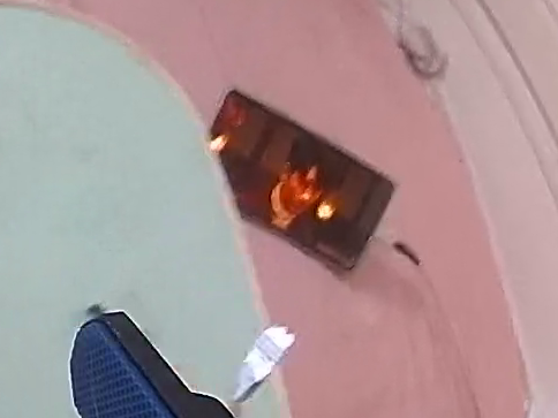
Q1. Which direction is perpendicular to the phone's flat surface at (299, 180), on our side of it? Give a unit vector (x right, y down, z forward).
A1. [0.24, 0.23, -0.94]

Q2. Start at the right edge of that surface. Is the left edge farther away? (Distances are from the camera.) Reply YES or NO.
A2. NO

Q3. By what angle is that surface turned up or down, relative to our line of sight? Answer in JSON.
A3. {"direction": "down", "degrees": 11}

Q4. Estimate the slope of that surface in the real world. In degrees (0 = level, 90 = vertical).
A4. 53 degrees

